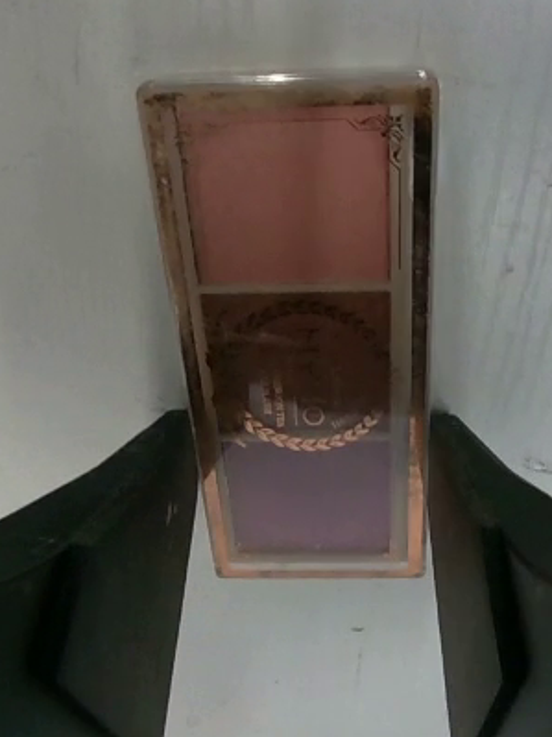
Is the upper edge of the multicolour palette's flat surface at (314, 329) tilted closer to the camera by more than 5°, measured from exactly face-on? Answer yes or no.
Yes
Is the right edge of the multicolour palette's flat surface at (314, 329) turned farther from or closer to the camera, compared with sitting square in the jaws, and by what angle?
Closer by 2°
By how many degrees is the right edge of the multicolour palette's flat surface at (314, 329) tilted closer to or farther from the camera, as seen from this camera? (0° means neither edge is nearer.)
Closer by 4°
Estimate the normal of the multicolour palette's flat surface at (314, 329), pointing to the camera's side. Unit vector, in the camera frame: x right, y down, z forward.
[-0.11, 0.49, -0.86]
